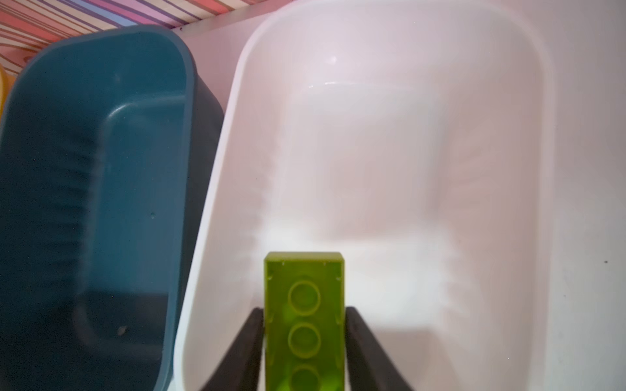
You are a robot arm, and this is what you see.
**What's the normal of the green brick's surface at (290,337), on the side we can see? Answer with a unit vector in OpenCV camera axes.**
x=0.03, y=-0.06, z=-1.00

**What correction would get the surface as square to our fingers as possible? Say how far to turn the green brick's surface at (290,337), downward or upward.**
Turn it down by 30 degrees

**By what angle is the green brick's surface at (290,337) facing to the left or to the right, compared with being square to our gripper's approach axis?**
Left by 2 degrees

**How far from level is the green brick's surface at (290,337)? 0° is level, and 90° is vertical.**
10 degrees

